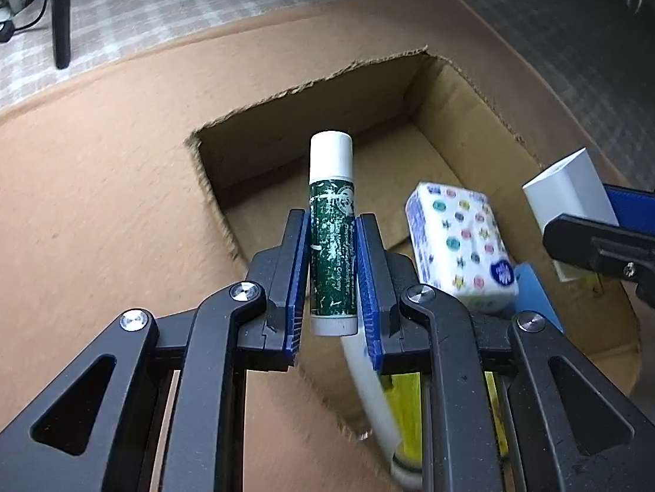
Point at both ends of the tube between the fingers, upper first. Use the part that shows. x=332, y=130 and x=332, y=336
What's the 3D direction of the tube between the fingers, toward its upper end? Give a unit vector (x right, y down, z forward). (0.00, -0.99, 0.12)
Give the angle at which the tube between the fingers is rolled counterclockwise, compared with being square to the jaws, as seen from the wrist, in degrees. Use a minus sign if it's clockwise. 0
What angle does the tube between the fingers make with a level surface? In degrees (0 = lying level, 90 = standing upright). 10°
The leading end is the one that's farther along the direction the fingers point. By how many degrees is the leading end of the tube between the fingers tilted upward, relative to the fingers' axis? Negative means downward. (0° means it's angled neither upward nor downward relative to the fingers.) 49
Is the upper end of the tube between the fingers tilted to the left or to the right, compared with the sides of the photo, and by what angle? 0°
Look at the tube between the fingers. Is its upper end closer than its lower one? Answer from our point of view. no
